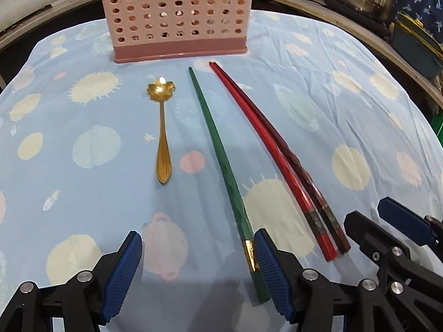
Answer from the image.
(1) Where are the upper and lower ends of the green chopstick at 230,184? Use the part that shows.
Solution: 190,67 and 263,302
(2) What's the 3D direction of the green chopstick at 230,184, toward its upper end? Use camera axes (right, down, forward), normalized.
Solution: (-0.25, -0.81, 0.53)
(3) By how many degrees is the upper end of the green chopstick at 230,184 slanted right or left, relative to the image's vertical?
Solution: Left by 17°
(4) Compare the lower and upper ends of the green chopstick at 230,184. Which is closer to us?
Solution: The lower end
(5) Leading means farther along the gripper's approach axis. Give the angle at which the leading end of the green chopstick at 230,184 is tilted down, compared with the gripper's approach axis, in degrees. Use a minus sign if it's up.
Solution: -43
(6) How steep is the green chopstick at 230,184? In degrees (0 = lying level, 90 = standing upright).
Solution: 1°
